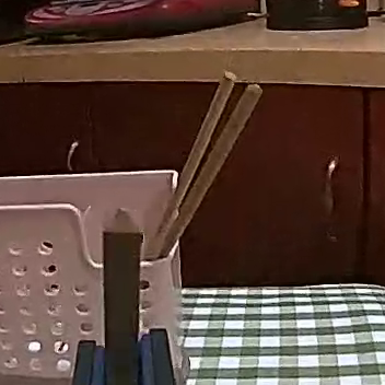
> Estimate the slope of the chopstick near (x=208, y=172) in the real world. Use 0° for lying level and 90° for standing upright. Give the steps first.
Ends: lower (x=159, y=260); upper (x=257, y=83)
Axis, upper to lower (right, down, forward): x=-0.37, y=0.67, z=0.64
Up: x=-0.07, y=-0.95, z=-0.30
Result: 54°.
